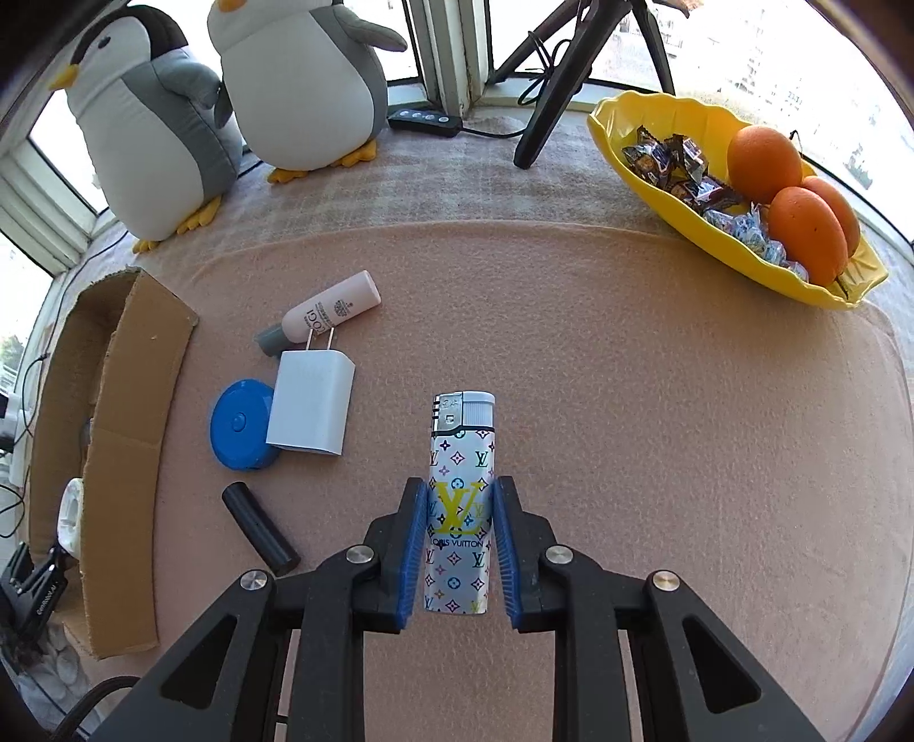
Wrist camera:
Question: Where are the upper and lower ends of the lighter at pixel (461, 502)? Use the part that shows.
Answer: (466, 391) and (455, 613)

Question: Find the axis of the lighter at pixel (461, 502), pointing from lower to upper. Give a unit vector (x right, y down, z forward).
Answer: (0.05, -0.95, 0.31)

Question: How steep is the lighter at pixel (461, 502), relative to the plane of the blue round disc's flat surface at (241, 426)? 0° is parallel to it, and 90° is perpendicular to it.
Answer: 3 degrees

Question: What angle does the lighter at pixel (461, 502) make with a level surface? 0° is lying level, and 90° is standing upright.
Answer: 3 degrees

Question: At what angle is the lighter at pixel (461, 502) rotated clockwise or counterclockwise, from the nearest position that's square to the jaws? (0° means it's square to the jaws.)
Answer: Clockwise by 3 degrees

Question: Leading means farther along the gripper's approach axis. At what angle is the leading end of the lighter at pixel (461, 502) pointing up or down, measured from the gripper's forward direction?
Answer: Up by 61 degrees

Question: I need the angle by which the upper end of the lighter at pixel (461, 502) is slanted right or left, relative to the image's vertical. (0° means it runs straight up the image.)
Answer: Right by 3 degrees

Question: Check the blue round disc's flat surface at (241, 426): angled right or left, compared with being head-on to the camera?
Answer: Left

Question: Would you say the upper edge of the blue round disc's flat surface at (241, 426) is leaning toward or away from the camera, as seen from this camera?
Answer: Away from the camera

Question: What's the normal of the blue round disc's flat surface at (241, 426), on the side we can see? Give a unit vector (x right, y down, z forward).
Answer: (-0.11, -0.36, -0.93)

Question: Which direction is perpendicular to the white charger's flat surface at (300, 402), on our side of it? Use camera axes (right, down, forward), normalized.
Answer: (-0.09, -0.34, -0.94)

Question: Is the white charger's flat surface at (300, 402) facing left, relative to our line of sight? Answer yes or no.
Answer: Yes

